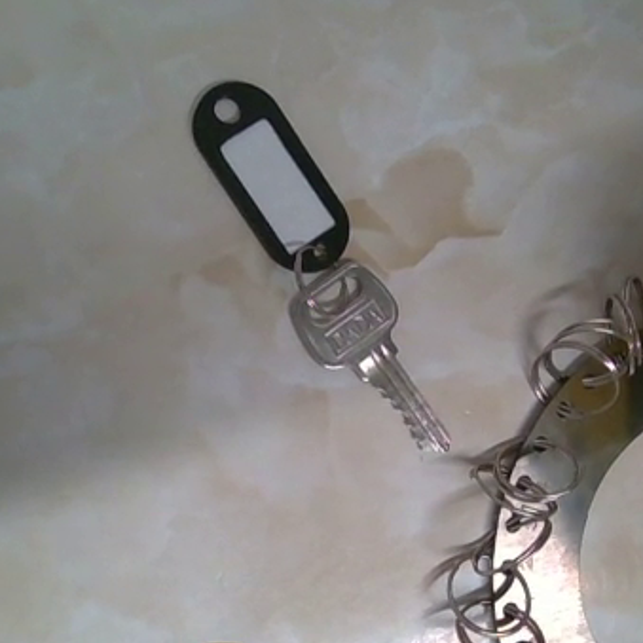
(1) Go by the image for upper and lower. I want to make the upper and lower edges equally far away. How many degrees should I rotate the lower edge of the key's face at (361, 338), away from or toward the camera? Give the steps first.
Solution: Normal (right, down, forward): x=0.28, y=-0.07, z=-0.96
Result: Turn it away from the camera by 3 degrees.
